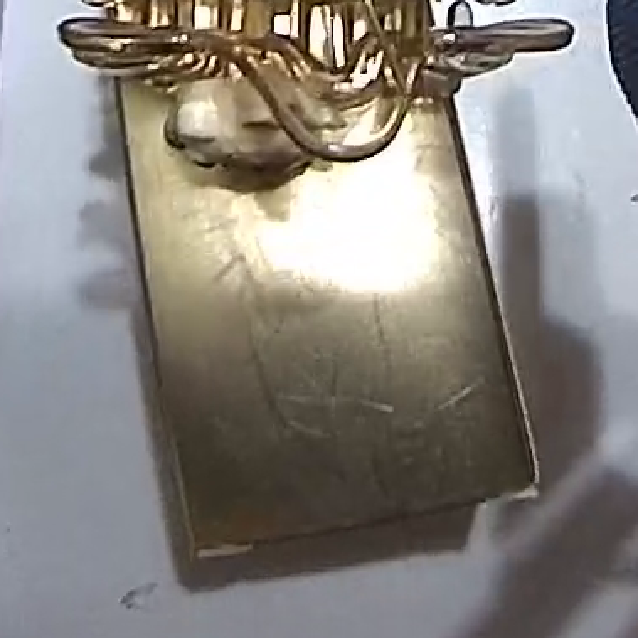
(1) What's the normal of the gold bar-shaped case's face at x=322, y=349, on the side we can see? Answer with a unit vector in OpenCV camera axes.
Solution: (0.02, 0.03, -1.00)
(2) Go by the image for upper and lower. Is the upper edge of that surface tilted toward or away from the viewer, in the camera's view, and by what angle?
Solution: 3 deg toward the viewer
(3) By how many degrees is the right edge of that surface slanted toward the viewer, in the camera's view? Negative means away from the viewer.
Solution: -1
